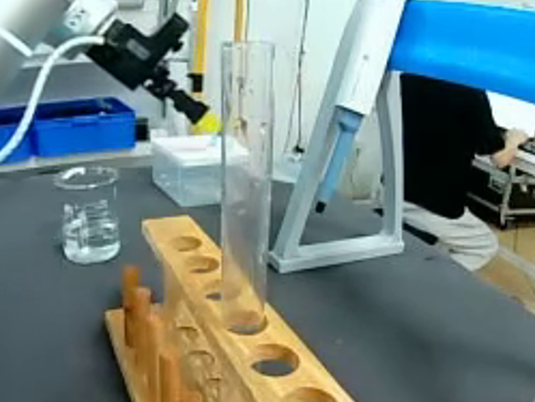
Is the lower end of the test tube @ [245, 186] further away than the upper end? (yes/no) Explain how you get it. Ends: lower [241, 332]; upper [247, 41]
Axis, upper to lower (right, down, forward): [-0.04, 0.95, 0.31]
Result: yes
